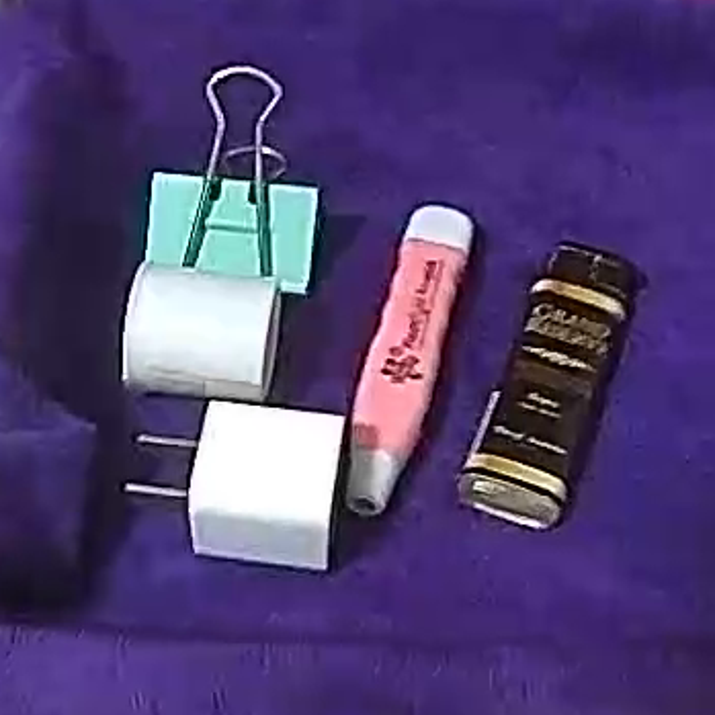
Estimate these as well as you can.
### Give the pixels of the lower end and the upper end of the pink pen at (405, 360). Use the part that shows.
(362, 513) and (448, 207)

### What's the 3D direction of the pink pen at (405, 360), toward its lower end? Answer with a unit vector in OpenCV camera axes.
[-0.24, 0.76, -0.61]

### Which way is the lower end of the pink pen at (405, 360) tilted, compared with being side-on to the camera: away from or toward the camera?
toward

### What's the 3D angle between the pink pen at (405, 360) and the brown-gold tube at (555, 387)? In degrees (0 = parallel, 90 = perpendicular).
8 degrees

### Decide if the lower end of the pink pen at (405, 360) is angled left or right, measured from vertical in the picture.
left

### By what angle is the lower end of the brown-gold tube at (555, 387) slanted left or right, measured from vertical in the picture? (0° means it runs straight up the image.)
left by 20 degrees

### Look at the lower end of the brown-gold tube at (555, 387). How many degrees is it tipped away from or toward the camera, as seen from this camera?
toward by 39 degrees

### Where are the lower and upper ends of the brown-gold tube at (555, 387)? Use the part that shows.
(504, 523) and (605, 250)

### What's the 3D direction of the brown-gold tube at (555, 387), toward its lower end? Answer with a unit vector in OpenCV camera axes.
[-0.36, 0.72, -0.59]

